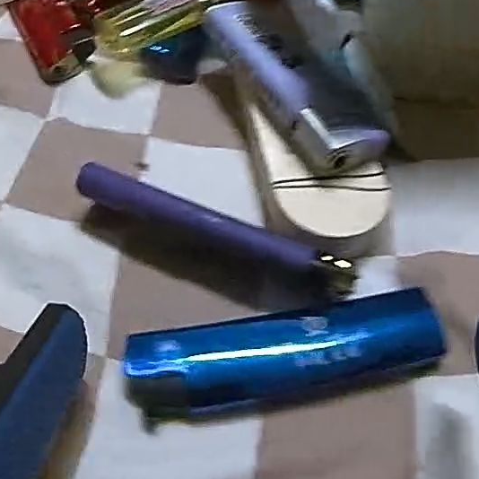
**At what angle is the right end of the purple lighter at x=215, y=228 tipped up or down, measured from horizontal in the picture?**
21° down

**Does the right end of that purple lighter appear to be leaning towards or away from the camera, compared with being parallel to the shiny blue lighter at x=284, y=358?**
Towards

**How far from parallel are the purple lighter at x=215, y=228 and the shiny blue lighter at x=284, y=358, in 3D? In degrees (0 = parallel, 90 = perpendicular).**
34°

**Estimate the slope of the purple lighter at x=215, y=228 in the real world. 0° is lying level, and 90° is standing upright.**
4°

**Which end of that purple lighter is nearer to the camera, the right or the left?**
Right

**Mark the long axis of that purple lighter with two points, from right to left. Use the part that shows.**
x=355, y=278 and x=78, y=173

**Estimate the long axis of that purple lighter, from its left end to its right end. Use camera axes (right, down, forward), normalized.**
x=0.93, y=0.35, z=-0.11

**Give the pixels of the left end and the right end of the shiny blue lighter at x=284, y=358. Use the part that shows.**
x=126, y=387 and x=439, y=317

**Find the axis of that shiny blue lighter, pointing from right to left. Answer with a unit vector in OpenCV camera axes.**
x=-0.97, y=0.17, z=-0.15

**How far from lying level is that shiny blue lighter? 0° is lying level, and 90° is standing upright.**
2°

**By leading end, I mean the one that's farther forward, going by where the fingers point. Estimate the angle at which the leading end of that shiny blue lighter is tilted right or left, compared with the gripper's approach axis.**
75° right

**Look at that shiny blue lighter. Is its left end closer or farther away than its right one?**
Closer

